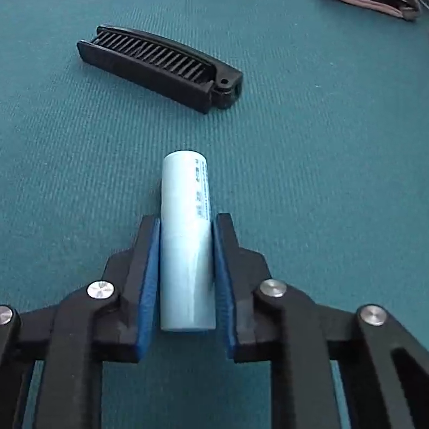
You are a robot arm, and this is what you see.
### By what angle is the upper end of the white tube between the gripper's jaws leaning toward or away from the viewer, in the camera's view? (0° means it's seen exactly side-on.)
23° away.

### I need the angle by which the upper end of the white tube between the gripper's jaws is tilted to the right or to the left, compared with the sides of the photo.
1° left.

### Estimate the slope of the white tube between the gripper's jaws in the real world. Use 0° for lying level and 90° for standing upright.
1°.

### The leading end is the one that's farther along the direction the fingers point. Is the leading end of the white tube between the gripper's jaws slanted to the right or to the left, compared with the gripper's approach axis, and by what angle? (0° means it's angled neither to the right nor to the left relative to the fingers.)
1° left.

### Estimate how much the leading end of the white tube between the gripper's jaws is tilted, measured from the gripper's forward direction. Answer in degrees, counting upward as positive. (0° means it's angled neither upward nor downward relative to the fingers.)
36

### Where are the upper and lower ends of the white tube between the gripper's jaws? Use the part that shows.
(x=184, y=151) and (x=188, y=331)

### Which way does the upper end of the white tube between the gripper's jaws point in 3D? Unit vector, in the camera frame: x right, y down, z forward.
x=-0.06, y=-0.90, z=0.44

